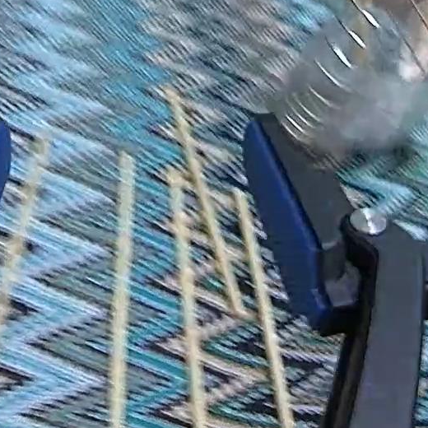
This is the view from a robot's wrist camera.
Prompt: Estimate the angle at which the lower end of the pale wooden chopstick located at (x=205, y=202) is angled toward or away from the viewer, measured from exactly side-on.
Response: Toward by 28°.

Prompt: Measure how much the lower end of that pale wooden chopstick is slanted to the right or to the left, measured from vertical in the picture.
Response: Right by 17°.

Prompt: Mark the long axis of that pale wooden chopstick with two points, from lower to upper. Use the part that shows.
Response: (x=239, y=318) and (x=169, y=86)

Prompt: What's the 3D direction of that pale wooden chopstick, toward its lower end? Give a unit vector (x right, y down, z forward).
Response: x=0.27, y=0.87, z=-0.42

